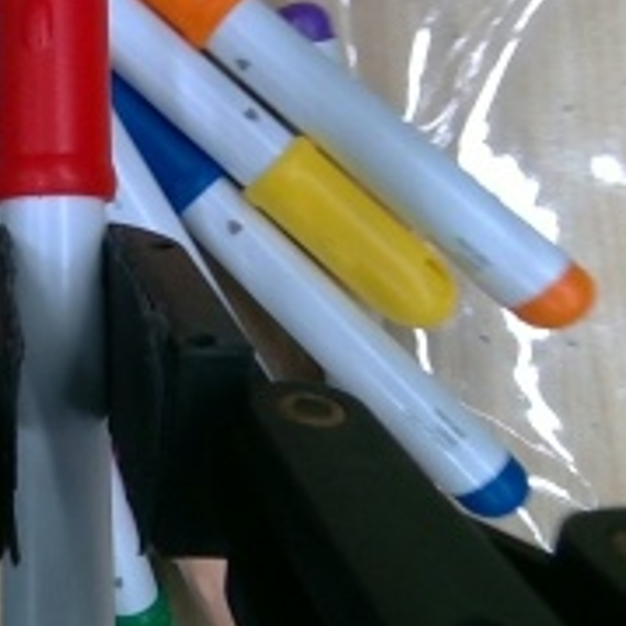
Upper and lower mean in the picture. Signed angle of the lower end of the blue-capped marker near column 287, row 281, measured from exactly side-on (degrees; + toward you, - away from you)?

-10

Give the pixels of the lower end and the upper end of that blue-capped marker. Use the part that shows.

column 513, row 510 and column 101, row 93

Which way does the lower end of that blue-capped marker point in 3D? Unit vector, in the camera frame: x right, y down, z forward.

[0.66, 0.72, 0.21]

